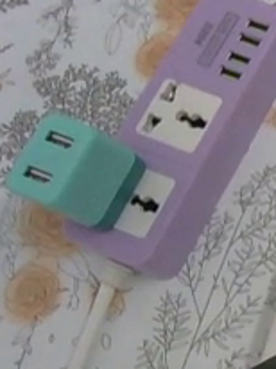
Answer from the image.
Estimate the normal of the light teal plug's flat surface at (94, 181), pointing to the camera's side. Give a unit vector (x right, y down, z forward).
x=0.75, y=0.35, z=-0.56

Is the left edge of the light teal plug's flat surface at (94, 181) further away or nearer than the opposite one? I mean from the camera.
Nearer

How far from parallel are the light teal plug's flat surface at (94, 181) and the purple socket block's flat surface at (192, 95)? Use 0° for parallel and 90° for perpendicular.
89°

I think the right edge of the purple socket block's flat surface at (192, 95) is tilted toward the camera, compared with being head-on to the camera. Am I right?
Yes

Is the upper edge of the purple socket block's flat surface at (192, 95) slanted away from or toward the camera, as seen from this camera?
Away

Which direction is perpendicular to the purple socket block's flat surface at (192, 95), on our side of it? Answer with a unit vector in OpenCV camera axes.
x=-0.43, y=-0.34, z=-0.83

